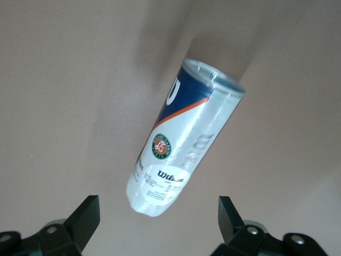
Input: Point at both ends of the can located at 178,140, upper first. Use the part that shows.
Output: 217,69 and 138,212
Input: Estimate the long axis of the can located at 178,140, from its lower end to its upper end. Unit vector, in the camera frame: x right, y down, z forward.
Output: (0.41, -0.79, -0.45)
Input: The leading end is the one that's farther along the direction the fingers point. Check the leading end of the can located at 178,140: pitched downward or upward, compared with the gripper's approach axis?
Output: down
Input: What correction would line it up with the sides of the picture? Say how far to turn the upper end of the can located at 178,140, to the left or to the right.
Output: turn it 29 degrees left
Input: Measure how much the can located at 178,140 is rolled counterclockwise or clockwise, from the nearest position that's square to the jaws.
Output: 28 degrees CW
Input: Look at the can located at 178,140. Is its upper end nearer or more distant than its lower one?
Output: nearer
